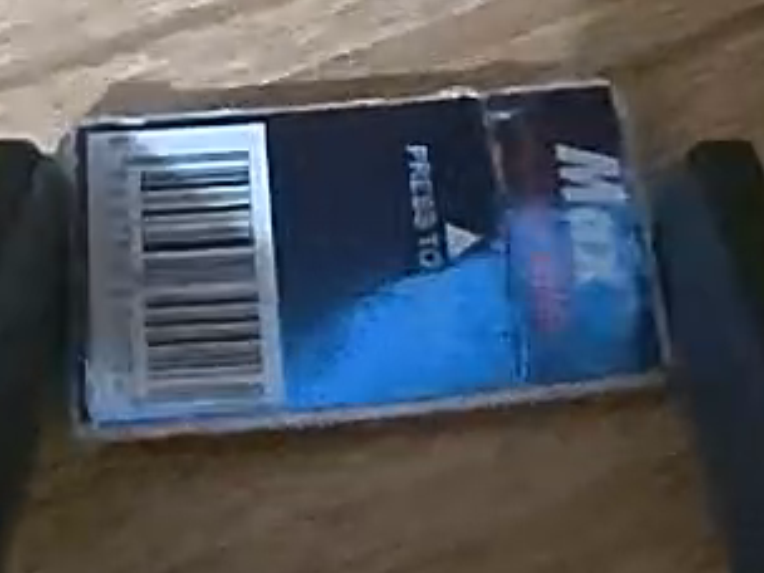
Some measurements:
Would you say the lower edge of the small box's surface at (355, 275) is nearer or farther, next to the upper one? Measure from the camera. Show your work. Normal (right, down, forward): [0.06, -0.27, -0.96]
Result: nearer
